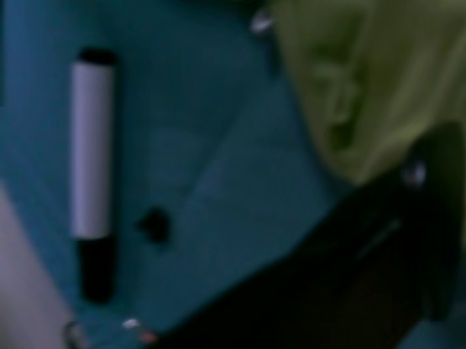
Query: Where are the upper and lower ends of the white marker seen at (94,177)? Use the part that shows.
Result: (95,49) and (94,304)
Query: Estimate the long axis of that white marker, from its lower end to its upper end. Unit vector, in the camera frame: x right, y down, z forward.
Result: (0.09, -0.93, -0.36)
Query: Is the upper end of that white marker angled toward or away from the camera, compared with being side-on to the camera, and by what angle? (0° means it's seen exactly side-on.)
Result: 23° toward
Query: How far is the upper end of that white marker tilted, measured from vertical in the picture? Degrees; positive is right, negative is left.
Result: 0
